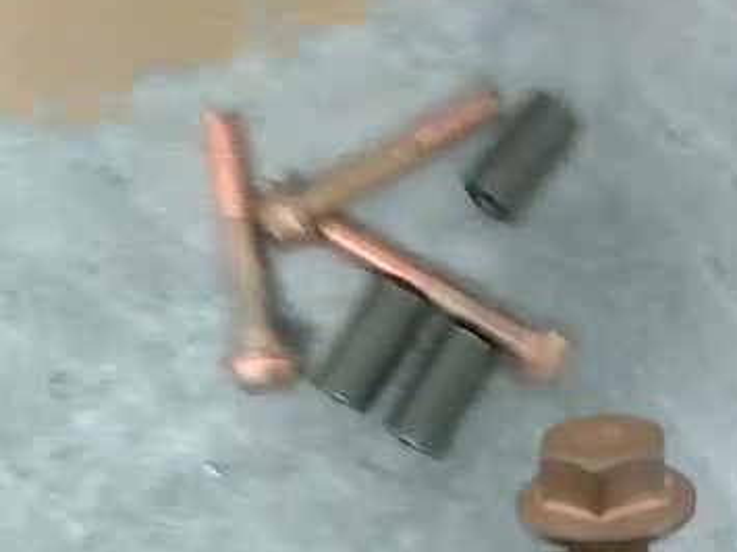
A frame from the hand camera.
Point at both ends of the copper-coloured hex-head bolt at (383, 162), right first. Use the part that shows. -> (498, 96) and (264, 229)
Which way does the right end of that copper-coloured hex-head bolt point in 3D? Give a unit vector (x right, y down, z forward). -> x=0.83, y=-0.54, z=0.16
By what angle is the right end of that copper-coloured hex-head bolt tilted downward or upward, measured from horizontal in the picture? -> up by 30°
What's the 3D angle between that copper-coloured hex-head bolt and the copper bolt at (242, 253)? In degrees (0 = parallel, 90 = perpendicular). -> 64°
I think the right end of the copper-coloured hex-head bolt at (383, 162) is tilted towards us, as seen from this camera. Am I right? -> nope
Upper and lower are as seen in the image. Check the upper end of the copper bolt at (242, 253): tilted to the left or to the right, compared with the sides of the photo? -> left
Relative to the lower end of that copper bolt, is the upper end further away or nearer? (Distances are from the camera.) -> further away
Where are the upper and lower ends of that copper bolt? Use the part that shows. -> (218, 108) and (266, 389)
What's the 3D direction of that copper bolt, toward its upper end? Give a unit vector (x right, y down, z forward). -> x=-0.15, y=-0.93, z=0.34
